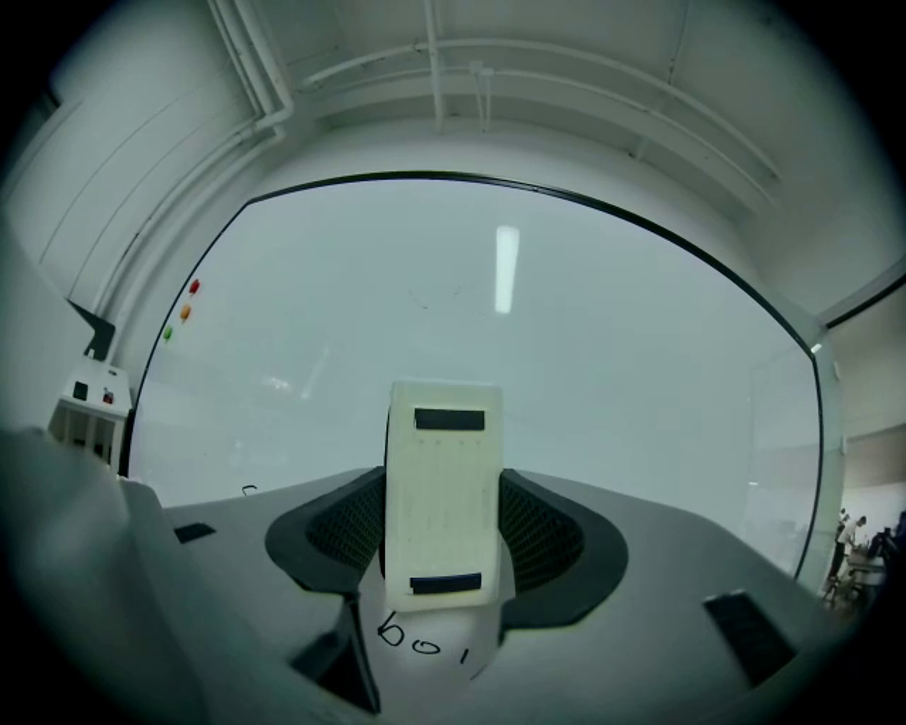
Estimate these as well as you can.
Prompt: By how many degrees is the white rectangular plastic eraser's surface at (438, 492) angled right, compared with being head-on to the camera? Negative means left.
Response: 4

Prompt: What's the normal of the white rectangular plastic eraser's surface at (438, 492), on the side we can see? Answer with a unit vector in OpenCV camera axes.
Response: (0.12, -0.26, -0.96)

